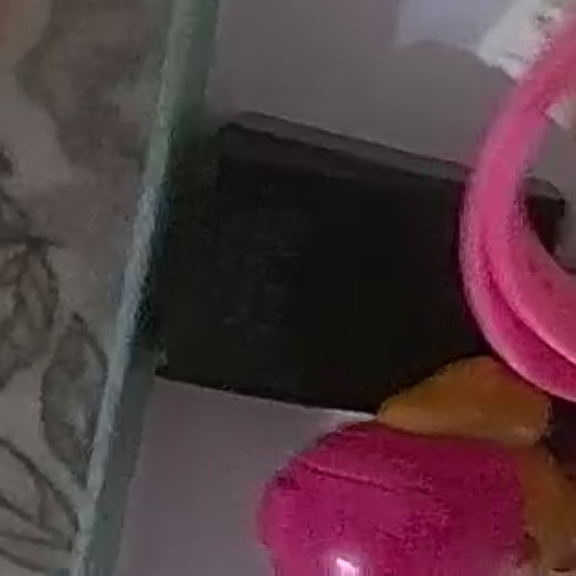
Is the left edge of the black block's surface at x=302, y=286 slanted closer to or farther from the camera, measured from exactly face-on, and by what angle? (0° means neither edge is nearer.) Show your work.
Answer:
Normal (right, down, forward): (-0.06, 0.24, -0.97)
Result: farther by 3°
